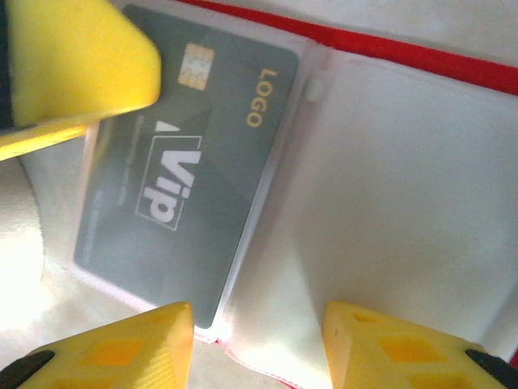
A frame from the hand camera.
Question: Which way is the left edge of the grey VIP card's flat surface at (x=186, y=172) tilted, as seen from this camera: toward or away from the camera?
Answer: away from the camera

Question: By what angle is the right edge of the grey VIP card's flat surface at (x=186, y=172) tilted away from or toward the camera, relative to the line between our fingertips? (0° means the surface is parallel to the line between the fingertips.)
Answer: 16 degrees toward the camera

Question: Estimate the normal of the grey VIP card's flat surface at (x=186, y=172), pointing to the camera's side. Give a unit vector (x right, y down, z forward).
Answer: [-0.28, 0.12, -0.95]

